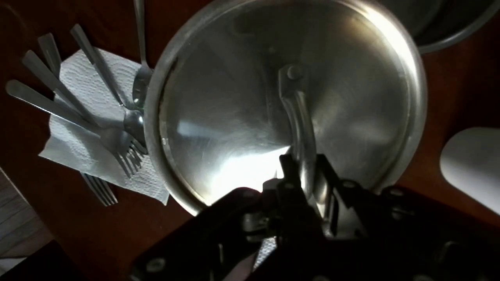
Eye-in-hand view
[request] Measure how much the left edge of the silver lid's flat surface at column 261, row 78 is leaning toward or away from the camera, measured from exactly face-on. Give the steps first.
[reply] Normal (right, down, forward): [0.03, 0.24, -0.97]
Result: toward the camera by 4 degrees
